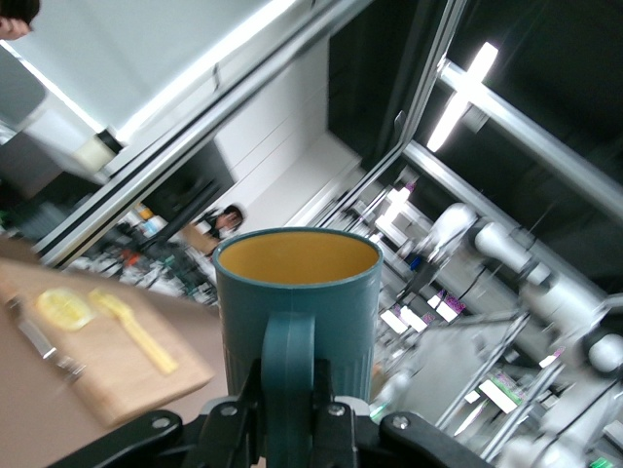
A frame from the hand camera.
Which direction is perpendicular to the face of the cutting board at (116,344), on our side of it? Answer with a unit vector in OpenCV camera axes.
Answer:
[0.70, -0.70, 0.15]
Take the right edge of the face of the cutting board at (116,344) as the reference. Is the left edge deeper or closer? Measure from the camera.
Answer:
Closer
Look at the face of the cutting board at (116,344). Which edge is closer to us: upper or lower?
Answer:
The lower edge
